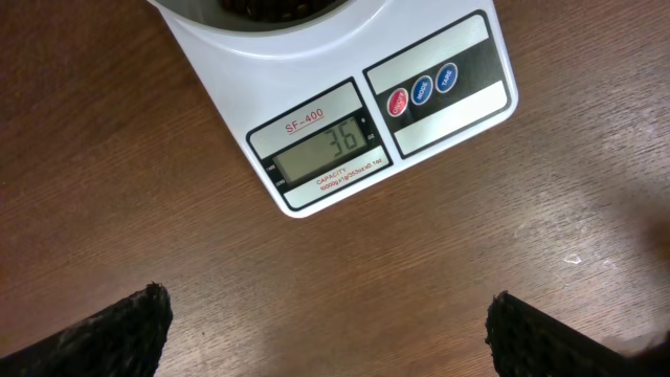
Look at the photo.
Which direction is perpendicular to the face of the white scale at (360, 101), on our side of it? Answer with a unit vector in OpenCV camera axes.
(0.04, 0.37, -0.93)
